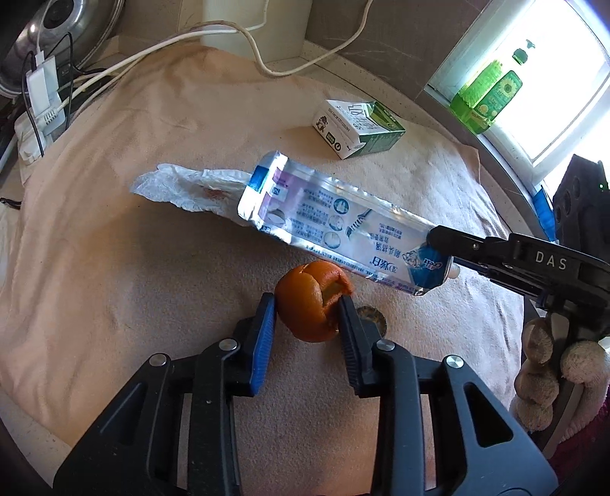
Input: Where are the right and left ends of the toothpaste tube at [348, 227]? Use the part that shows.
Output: [445, 278] and [248, 180]
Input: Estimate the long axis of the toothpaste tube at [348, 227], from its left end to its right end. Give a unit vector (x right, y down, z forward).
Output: [0.90, 0.41, 0.17]
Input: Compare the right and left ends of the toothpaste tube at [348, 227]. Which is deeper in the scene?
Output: right
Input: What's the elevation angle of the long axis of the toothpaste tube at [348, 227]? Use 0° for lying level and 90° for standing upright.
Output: 0 deg
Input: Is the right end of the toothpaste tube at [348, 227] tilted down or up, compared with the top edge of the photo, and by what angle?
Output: 27 deg down
